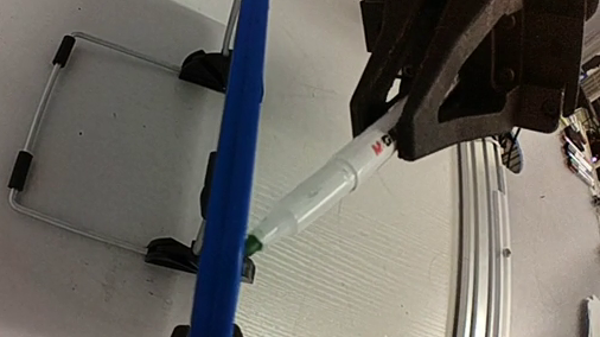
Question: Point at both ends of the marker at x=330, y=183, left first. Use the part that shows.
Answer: x=245, y=252 and x=412, y=110

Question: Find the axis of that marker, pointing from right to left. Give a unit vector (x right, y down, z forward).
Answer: [-0.66, 0.49, -0.57]

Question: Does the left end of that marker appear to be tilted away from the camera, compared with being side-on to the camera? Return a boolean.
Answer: False

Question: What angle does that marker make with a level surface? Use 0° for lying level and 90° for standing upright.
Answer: 6°.

